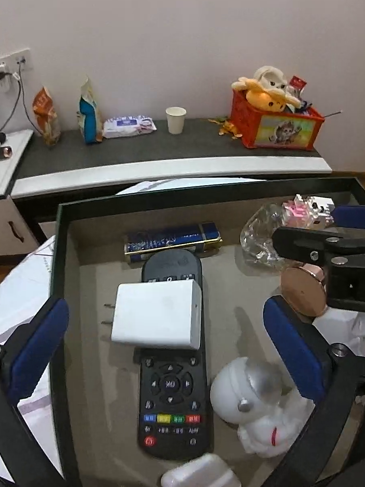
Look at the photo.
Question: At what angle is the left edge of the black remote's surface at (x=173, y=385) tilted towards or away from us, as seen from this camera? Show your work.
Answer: Normal (right, down, forward): x=0.05, y=-0.51, z=-0.86
Result: 1° towards us

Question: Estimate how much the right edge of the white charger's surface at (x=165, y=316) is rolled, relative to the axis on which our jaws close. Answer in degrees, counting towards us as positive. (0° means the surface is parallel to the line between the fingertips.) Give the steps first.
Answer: Normal (right, down, forward): x=0.02, y=-0.47, z=-0.88
Line between the fingertips: x=1.00, y=0.00, z=0.09
Result: 4

